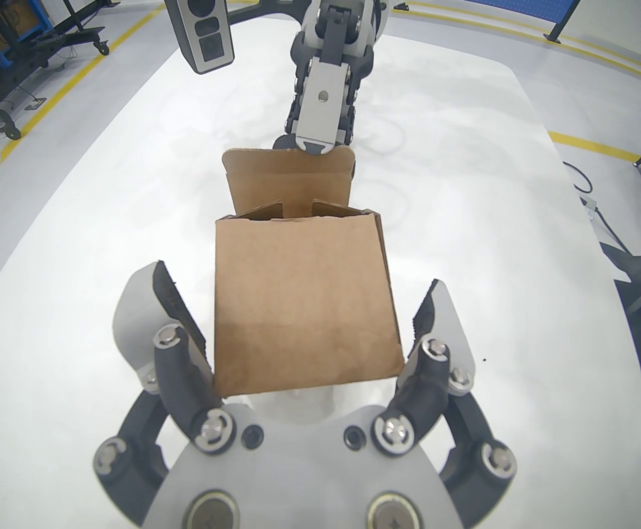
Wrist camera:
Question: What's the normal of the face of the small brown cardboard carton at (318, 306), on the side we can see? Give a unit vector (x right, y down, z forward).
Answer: (0.19, -0.32, -0.93)

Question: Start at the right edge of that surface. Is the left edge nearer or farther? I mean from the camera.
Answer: nearer

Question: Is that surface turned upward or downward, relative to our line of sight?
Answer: up

